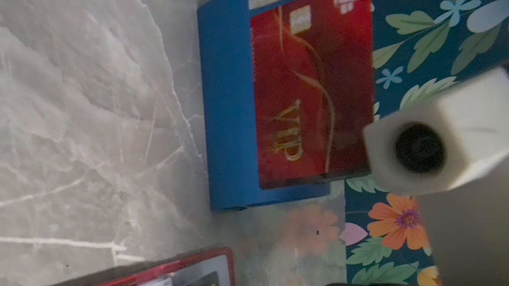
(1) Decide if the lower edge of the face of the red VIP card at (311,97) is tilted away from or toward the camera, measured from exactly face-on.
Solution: Toward the camera.
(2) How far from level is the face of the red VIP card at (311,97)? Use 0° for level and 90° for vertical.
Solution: 68 degrees.
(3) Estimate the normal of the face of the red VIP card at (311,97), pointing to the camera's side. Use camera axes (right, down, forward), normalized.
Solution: (0.06, -0.20, -0.98)
